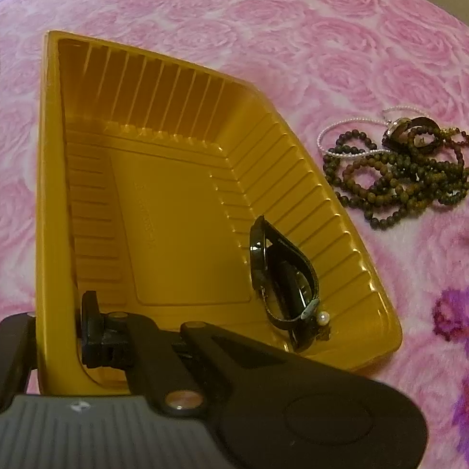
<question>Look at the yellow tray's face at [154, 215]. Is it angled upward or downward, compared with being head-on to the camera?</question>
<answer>Up</answer>
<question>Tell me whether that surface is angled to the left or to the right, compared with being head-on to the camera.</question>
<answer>Right</answer>
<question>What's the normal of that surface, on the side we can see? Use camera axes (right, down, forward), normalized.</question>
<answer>[0.53, -0.59, -0.61]</answer>
